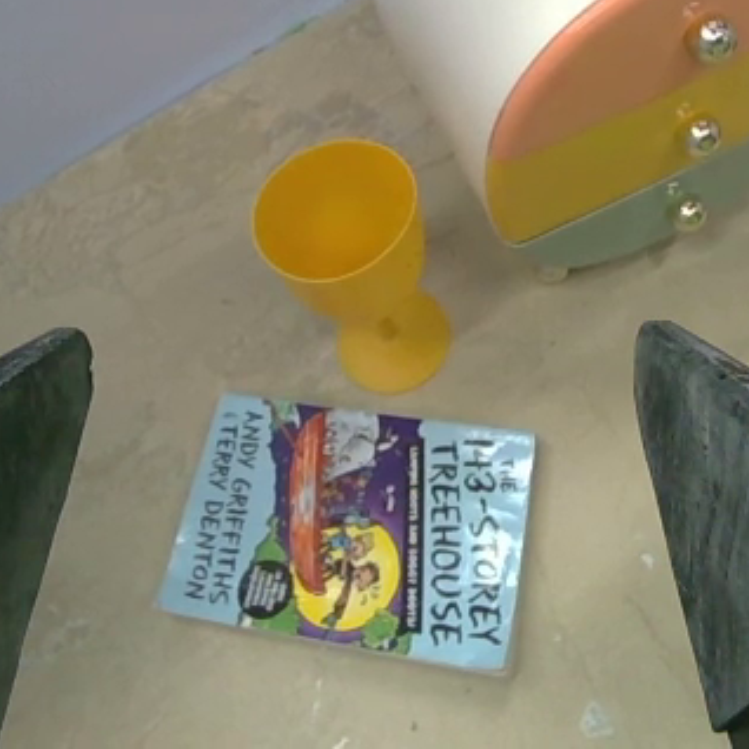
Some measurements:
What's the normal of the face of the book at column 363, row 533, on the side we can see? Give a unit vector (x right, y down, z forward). (-0.19, -0.41, -0.89)
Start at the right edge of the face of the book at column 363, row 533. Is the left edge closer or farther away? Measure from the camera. farther away
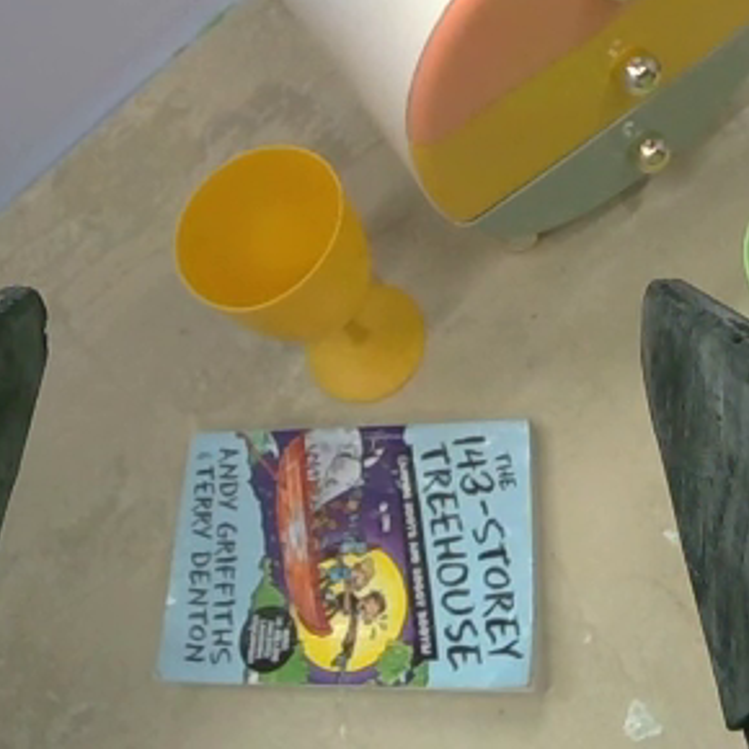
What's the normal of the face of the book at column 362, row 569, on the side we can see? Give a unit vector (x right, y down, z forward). (-0.30, -0.34, -0.89)
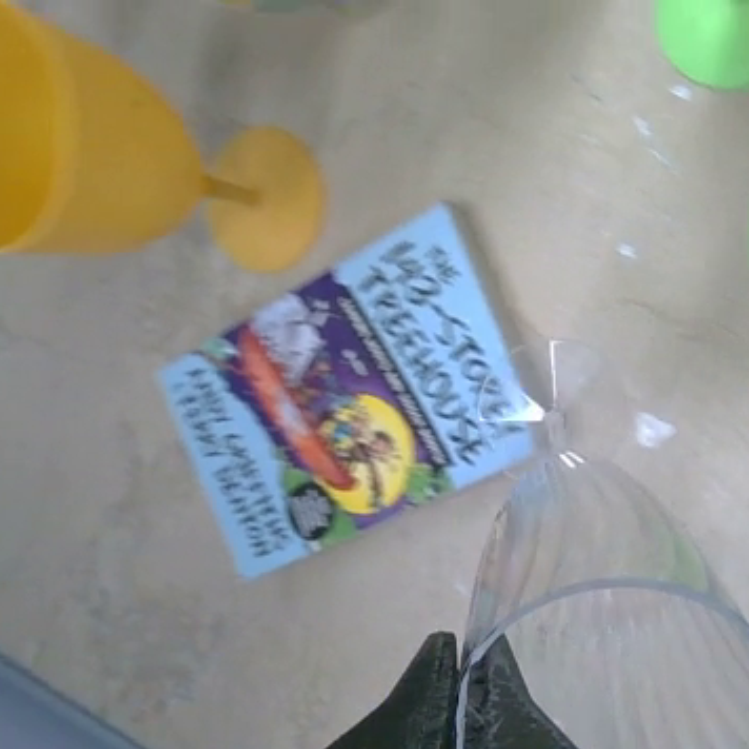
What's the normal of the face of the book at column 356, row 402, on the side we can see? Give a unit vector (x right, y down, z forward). (-0.50, 0.00, -0.87)
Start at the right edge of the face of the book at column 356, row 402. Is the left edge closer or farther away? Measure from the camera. farther away
